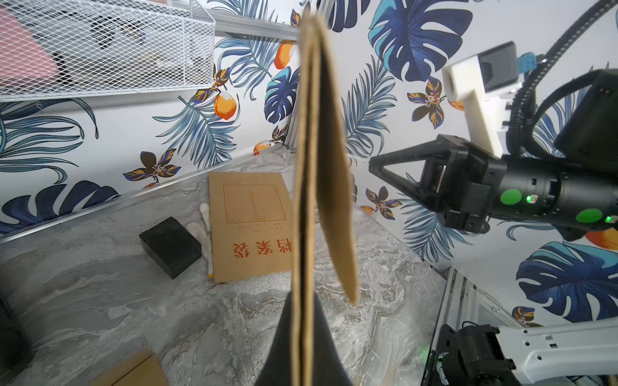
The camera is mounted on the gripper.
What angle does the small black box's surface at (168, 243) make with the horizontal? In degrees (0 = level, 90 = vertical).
7 degrees
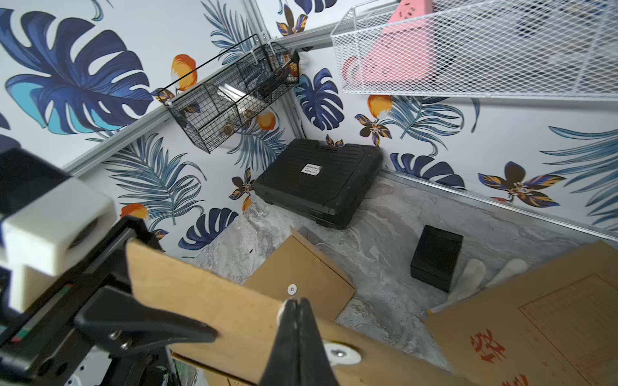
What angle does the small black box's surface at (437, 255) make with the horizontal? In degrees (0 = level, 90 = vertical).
5 degrees
